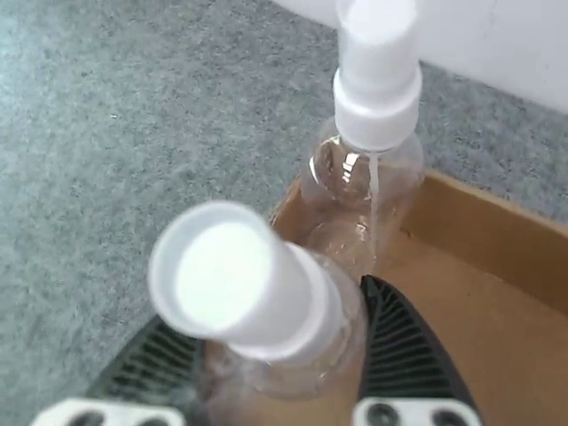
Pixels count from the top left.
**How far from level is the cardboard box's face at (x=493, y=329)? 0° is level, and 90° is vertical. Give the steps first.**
Normal (right, down, forward): [-0.03, -0.46, -0.89]
Up: [-0.02, -0.48, -0.88]
Result: 2 deg

